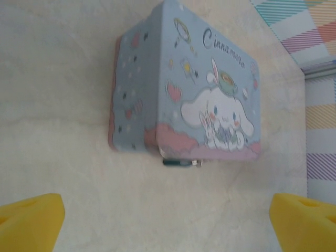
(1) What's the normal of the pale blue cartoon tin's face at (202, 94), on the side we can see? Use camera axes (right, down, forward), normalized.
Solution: [0.69, -0.06, -0.72]
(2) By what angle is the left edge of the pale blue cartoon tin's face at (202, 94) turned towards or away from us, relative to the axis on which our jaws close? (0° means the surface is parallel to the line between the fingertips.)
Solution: Towards us by 43°
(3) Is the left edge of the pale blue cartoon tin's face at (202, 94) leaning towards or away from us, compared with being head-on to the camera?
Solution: Towards us
